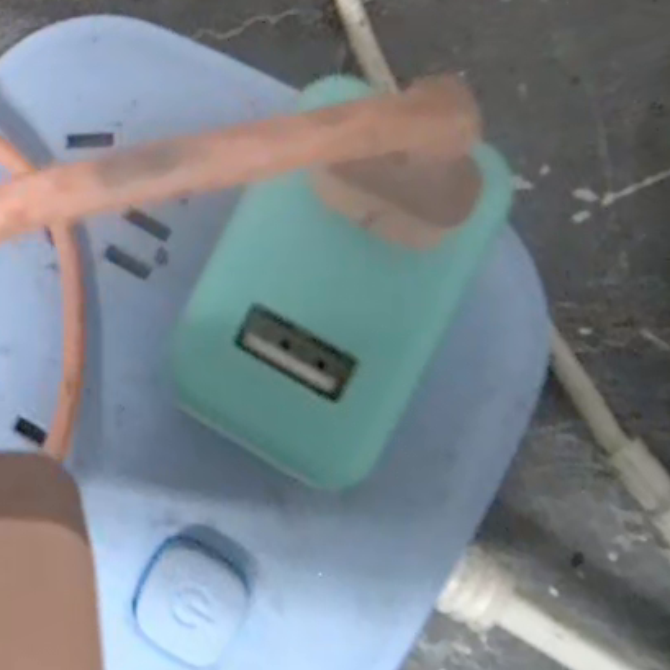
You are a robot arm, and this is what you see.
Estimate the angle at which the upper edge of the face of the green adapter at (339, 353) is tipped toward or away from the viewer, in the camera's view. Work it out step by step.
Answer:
Normal (right, down, forward): x=0.01, y=-0.02, z=-1.00
Result: 0°
